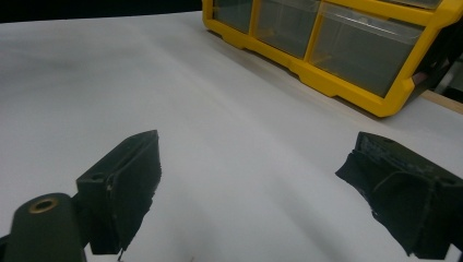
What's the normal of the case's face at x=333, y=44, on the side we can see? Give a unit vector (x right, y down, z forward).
[-0.79, 0.37, -0.48]

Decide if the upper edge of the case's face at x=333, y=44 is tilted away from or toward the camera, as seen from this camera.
toward

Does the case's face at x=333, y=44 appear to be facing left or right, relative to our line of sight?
left

